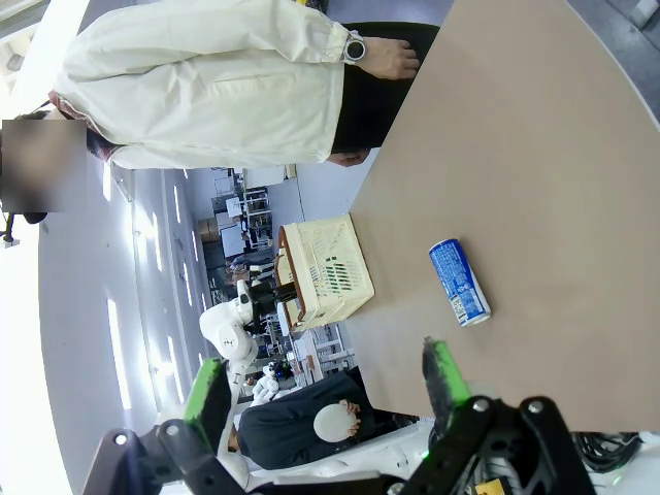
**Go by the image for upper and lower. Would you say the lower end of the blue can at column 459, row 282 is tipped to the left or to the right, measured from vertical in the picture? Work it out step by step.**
Ends: lower column 477, row 323; upper column 440, row 242
Result: to the right

